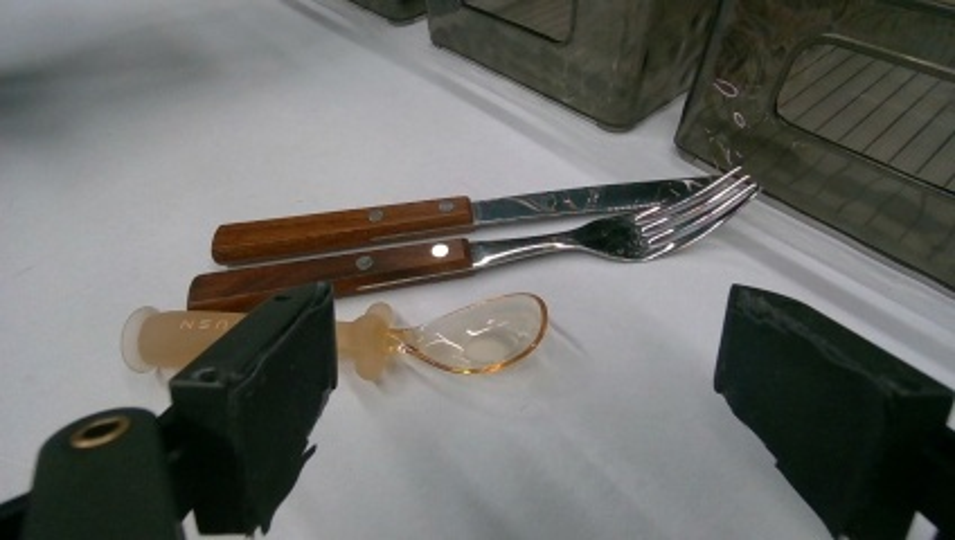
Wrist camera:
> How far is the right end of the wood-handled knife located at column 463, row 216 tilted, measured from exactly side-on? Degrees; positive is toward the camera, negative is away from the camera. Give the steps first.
Ends: right column 713, row 185; left column 211, row 248
Axis, left to right (right, down, forward): x=0.99, y=-0.14, z=0.10
Result: -7
